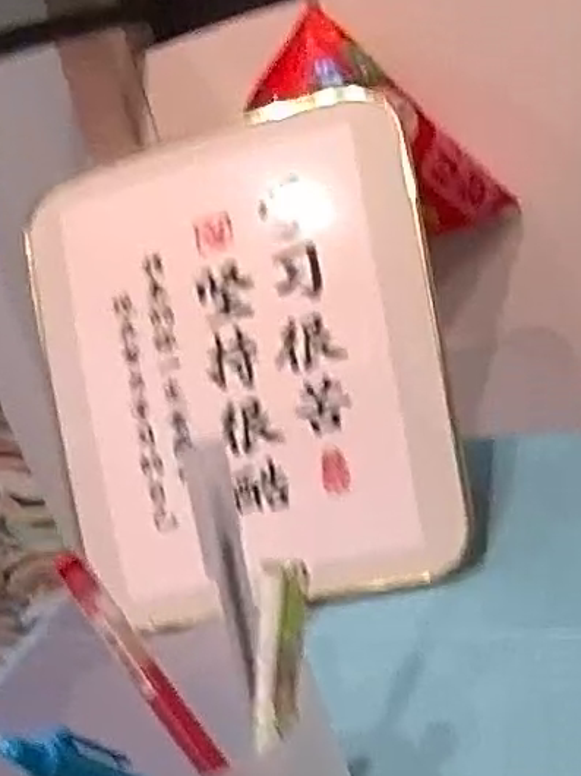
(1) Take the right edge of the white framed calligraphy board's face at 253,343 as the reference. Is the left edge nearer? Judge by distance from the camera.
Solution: no
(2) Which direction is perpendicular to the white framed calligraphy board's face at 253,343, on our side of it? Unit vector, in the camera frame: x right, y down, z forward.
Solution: [-0.27, -0.06, -0.96]
